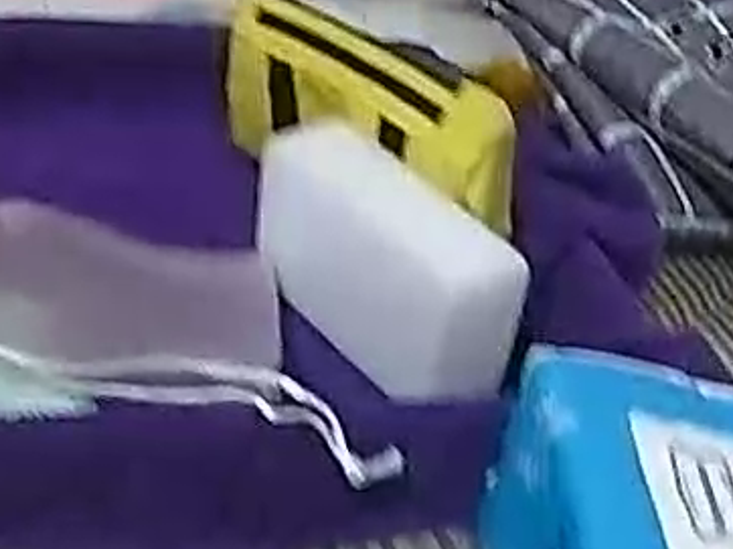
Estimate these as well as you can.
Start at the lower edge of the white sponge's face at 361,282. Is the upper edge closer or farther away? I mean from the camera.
closer
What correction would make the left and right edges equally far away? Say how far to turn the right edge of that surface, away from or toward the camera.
turn it away from the camera by 48 deg
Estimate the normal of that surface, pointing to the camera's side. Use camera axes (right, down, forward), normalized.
(-0.72, 0.23, -0.66)
